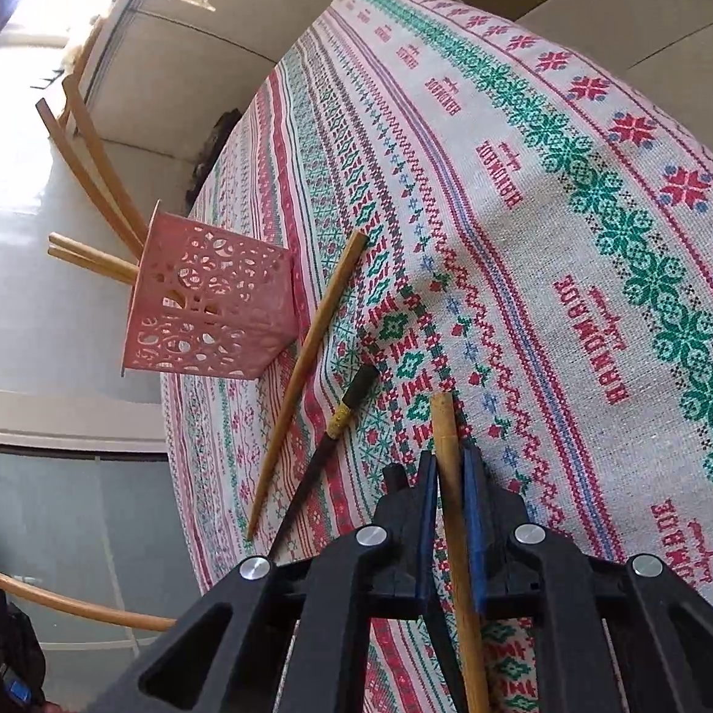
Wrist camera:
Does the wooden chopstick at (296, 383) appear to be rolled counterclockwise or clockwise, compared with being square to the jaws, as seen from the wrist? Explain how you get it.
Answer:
Ends: lower (248, 540); upper (362, 232)
Axis, upper to lower (right, down, forward): (-0.39, 0.84, 0.38)
Fingers: (0.24, -0.22, 0.95)
Result: CW.
